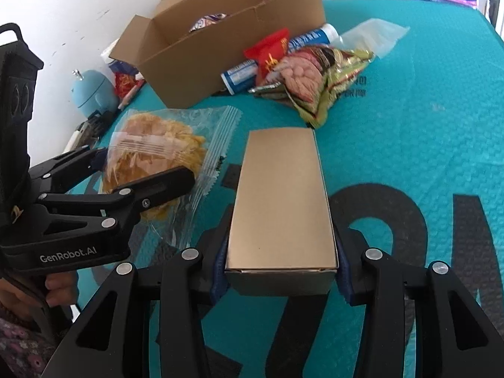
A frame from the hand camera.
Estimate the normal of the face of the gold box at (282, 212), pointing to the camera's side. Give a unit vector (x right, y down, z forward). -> (-0.12, -0.70, -0.70)
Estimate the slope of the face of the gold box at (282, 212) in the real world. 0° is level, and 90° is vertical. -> 23 deg
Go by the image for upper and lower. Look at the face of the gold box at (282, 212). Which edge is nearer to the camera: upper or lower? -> the lower edge
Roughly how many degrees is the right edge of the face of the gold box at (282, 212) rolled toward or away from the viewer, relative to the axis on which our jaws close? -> toward the viewer by 2 deg
